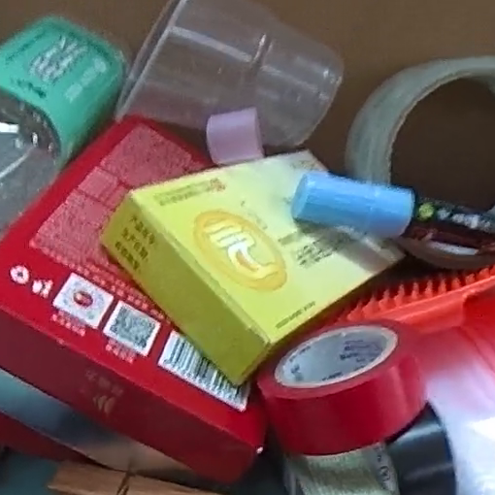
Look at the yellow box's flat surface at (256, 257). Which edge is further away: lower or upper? The upper edge.
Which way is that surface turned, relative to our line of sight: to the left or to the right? To the right.
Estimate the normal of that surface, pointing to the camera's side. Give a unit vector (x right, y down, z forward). (0.54, -0.68, -0.49)
